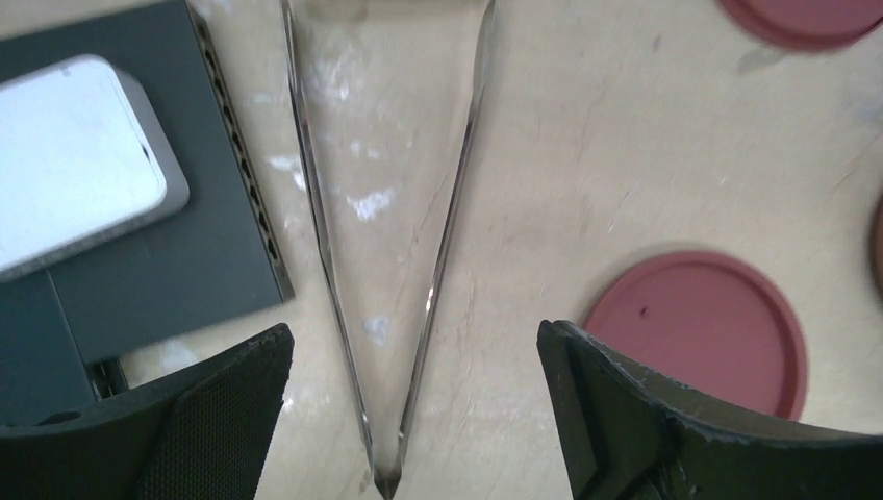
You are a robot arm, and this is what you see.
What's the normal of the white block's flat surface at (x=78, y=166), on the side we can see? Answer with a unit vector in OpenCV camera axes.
[0.09, 0.02, -1.00]
